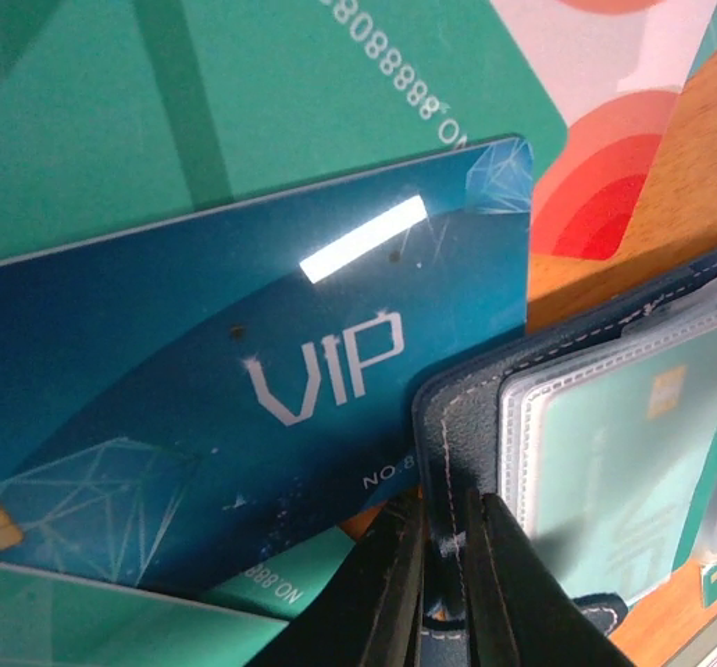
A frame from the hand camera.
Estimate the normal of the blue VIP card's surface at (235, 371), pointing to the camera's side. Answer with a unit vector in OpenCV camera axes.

[0.40, 0.45, -0.80]

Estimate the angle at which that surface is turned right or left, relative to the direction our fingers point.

right by 32°

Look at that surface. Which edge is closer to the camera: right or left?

left

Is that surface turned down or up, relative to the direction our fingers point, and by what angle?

down by 6°

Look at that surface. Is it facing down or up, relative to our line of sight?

down

